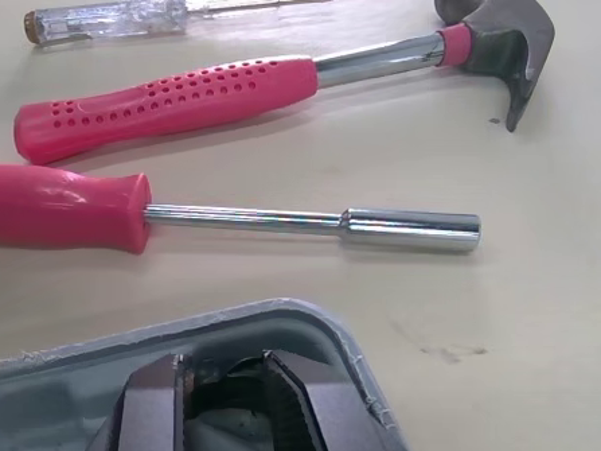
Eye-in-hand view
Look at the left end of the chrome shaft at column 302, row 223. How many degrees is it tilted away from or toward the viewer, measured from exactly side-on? Away from the viewer by 2°
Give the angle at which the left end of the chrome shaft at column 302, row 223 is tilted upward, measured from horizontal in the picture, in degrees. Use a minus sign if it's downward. 4
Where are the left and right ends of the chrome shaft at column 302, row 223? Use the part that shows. column 144, row 213 and column 480, row 234
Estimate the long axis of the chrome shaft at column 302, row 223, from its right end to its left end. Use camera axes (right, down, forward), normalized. (-1.00, -0.08, 0.04)
